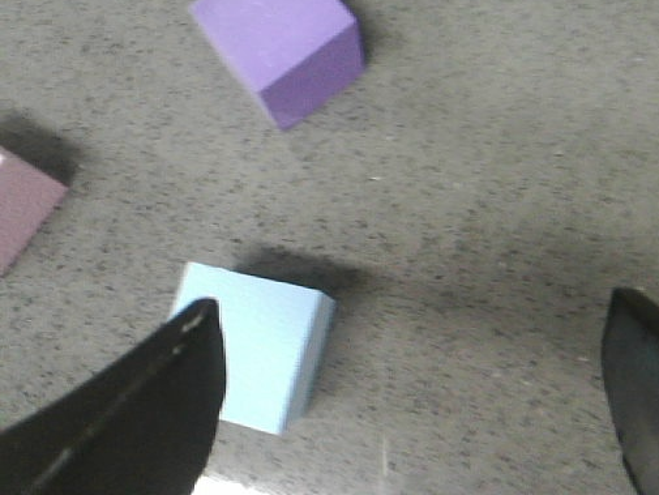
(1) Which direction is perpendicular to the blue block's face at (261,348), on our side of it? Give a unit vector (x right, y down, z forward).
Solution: [-0.11, -0.17, -0.98]
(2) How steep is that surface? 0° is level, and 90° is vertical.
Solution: 1 degree
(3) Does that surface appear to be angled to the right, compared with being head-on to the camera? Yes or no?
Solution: No
